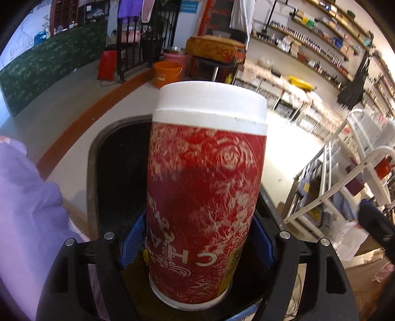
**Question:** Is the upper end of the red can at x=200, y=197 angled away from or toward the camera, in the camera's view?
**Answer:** toward

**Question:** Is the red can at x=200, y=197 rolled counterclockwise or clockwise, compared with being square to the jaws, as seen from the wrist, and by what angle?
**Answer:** clockwise by 7 degrees

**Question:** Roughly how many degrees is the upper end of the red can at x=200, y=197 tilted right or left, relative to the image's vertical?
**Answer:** right by 8 degrees

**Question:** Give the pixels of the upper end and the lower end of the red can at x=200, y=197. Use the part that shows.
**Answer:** x=215, y=82 and x=183, y=309

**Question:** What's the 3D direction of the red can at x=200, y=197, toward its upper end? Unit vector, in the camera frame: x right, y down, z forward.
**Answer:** x=0.12, y=-0.98, z=-0.15

